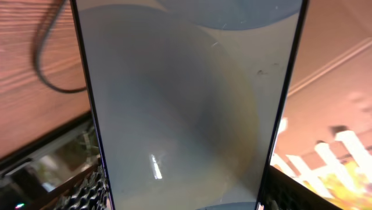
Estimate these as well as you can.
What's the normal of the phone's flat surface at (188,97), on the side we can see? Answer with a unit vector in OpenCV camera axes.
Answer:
(-0.02, 0.38, -0.93)
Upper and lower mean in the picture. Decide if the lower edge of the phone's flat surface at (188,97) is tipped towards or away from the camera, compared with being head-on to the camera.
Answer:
Away from the camera.
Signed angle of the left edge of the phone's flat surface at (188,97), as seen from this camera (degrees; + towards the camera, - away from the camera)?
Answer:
-1
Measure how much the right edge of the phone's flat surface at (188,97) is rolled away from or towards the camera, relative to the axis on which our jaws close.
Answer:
Towards the camera by 1 deg.
